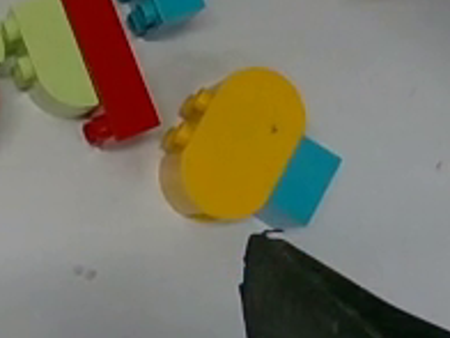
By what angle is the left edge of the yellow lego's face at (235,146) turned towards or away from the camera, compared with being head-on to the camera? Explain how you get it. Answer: Normal (right, down, forward): x=0.31, y=-0.10, z=-0.95
Result: 19° towards.
